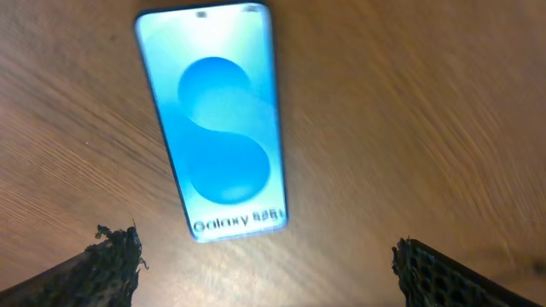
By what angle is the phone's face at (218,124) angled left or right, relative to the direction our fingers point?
10 degrees right

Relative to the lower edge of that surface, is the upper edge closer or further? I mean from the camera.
Closer

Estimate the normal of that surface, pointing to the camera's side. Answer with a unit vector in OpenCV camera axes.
[0.16, 0.39, -0.91]

